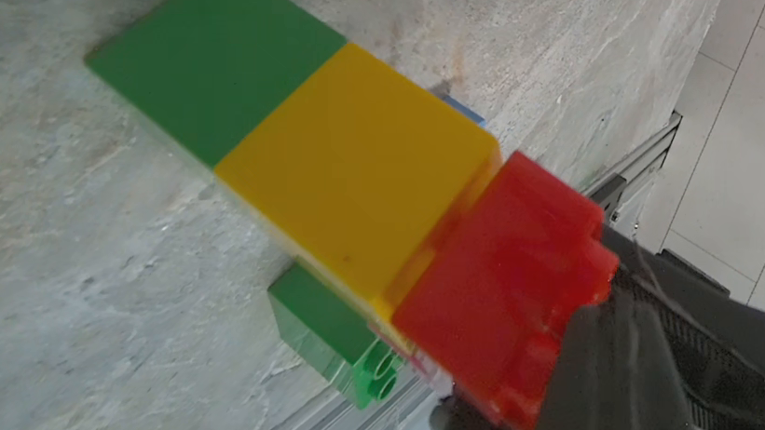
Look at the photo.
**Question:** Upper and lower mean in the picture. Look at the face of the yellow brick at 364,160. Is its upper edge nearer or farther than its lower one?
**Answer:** Farther

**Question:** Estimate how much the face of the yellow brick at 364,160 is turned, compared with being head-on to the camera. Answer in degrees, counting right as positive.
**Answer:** -12

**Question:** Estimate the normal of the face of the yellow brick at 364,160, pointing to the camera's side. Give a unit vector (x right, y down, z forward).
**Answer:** x=-0.17, y=-0.33, z=-0.93

